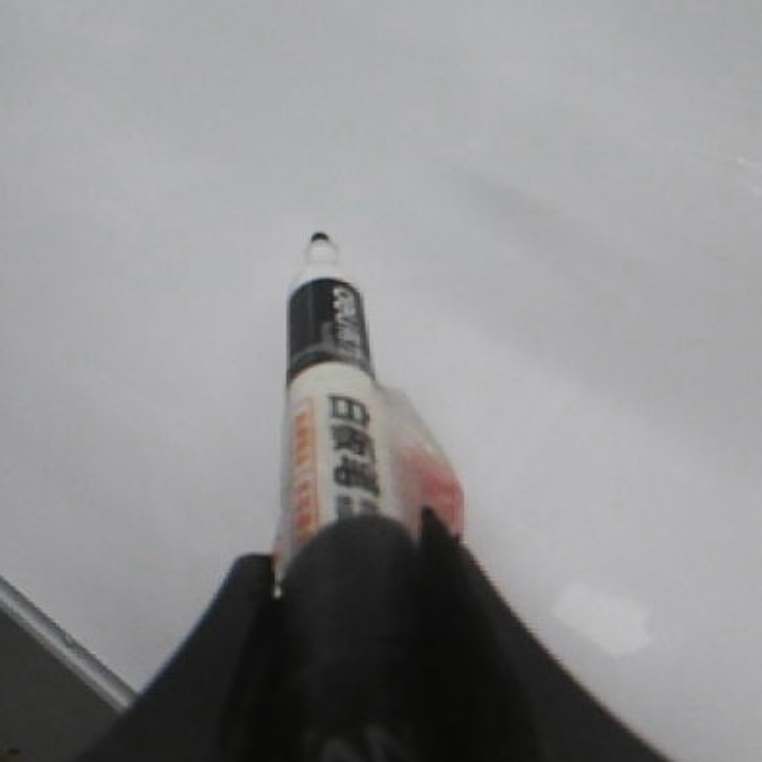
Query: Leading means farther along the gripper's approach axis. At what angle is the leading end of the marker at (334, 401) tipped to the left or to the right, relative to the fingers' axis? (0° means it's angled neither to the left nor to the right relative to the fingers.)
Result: 2 degrees to the left
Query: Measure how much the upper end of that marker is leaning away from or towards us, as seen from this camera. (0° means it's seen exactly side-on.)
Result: 54 degrees away from us
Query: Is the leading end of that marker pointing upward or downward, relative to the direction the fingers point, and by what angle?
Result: 15 degrees upward
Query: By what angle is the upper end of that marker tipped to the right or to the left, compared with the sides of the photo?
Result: 3 degrees to the left
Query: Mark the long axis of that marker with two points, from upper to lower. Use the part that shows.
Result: (325, 232) and (344, 574)
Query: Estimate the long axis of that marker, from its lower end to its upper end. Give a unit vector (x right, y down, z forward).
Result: [-0.07, -0.60, 0.80]
